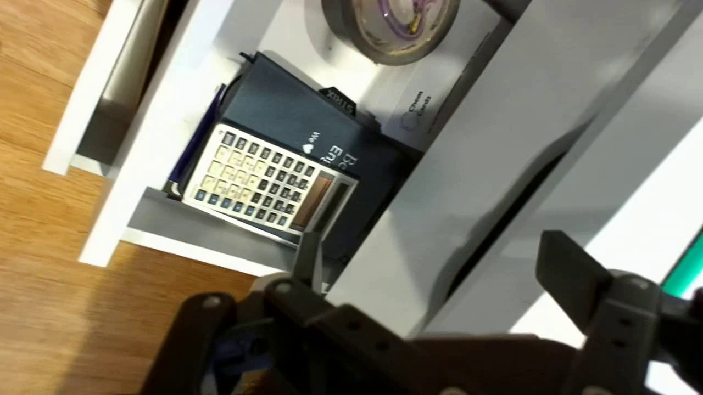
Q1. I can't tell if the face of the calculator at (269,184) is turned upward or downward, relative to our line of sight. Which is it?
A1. Down

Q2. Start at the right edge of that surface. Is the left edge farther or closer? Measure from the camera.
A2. Closer

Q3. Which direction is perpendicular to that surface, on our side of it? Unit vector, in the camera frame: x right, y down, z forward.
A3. x=0.36, y=0.47, z=-0.81

